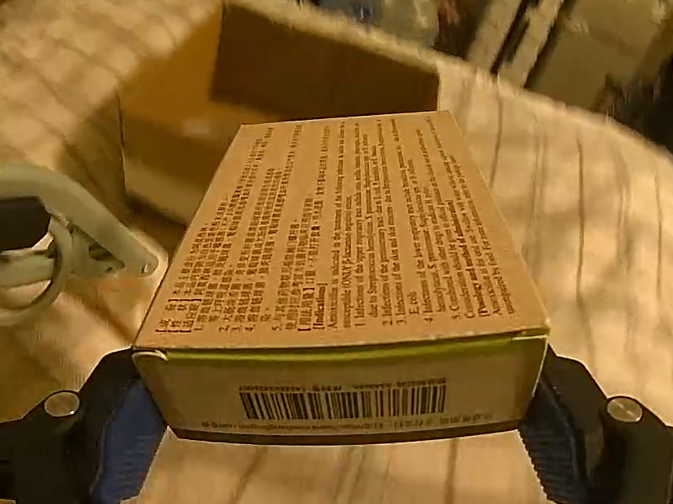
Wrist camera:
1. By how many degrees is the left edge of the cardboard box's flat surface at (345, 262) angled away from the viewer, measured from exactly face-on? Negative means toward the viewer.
7
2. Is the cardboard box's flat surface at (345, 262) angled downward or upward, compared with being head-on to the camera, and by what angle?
52 degrees upward
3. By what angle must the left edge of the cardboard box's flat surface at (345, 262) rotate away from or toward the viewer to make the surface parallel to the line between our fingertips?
turn it 5 degrees toward the viewer
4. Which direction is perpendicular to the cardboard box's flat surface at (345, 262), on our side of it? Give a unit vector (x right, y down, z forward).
x=-0.08, y=-0.80, z=-0.60
